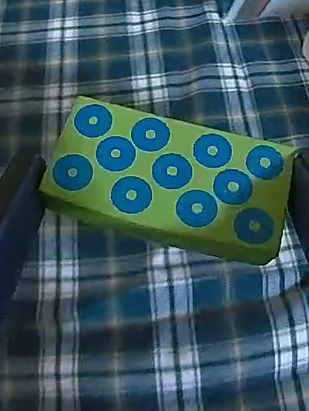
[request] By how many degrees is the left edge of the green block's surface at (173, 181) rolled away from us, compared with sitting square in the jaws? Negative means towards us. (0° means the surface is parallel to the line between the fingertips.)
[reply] -1
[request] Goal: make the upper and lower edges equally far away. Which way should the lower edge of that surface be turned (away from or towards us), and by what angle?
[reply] Turn it away from us by 22°.
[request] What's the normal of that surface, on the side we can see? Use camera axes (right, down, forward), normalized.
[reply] [0.01, -0.32, -0.95]
